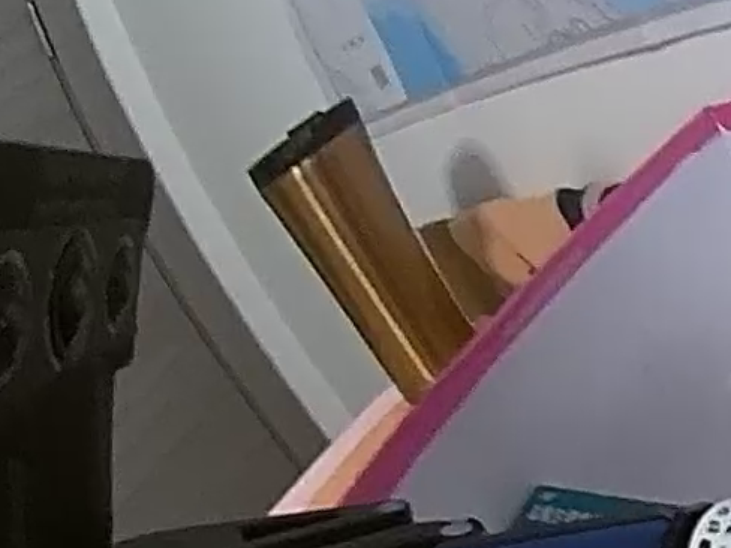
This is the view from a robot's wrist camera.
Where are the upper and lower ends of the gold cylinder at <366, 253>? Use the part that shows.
<296, 126> and <444, 377>
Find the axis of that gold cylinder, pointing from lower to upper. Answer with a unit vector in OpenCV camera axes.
[-0.54, -0.80, -0.26]
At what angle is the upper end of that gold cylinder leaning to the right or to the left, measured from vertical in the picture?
to the left by 30 deg
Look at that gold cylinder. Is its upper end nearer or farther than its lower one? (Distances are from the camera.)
nearer
